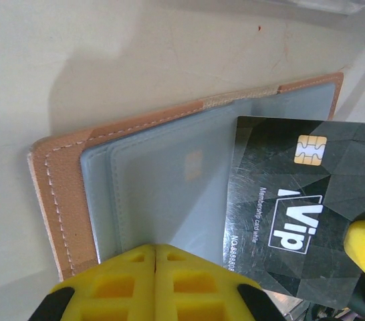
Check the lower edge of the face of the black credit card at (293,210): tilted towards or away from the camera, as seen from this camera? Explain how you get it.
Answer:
Normal (right, down, forward): [-0.30, 0.32, -0.90]
Result: away from the camera
